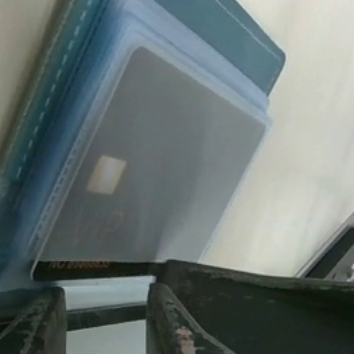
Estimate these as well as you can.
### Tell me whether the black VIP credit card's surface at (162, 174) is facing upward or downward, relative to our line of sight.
Down.

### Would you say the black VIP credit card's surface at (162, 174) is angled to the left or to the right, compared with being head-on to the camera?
Right.

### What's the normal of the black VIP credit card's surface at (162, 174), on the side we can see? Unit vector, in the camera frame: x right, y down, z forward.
(0.78, 0.42, -0.45)

